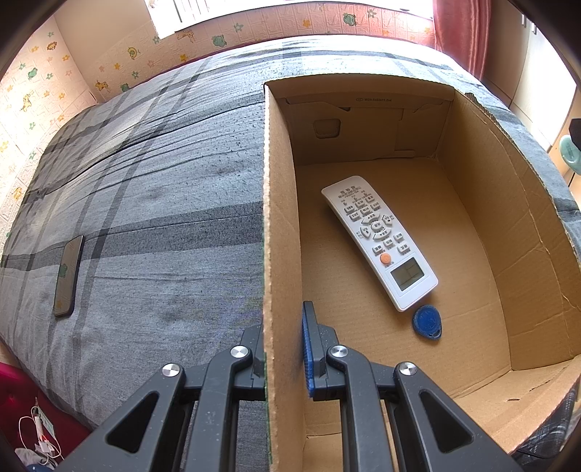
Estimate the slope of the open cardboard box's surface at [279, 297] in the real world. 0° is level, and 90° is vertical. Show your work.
Normal (right, down, forward): (0.94, -0.22, -0.28)
Up: (-0.13, -0.50, -0.86)
Result: 77 deg
